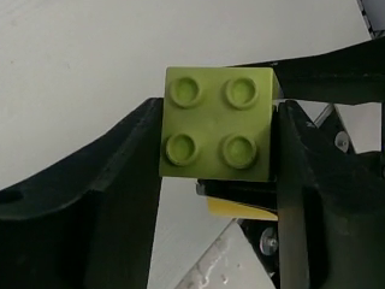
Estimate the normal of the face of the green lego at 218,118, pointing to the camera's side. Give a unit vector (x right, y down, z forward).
(-0.18, -0.04, -0.98)

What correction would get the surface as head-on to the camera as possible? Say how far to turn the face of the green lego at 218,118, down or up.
turn it 5° down

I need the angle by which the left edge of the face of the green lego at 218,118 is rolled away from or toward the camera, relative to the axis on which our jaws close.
6° away from the camera

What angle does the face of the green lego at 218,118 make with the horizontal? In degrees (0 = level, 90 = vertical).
49°

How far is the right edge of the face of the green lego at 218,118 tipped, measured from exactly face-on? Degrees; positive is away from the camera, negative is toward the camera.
-7

